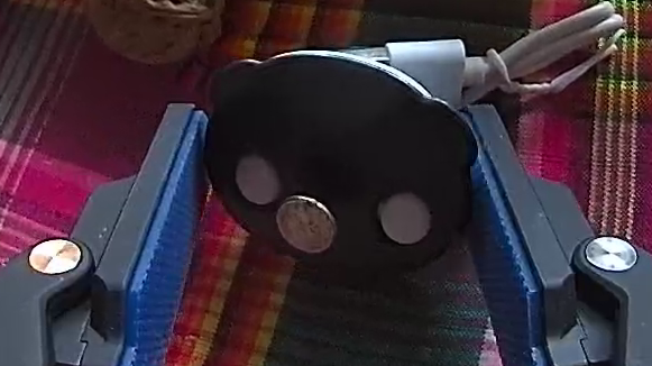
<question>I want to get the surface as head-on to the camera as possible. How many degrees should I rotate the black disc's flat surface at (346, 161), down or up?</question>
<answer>Turn it up by 25 deg</answer>
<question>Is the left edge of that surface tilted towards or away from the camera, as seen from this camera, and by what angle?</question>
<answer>Away from the camera by 18 deg</answer>
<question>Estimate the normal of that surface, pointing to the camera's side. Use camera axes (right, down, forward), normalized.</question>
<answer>(-0.31, 0.44, -0.84)</answer>
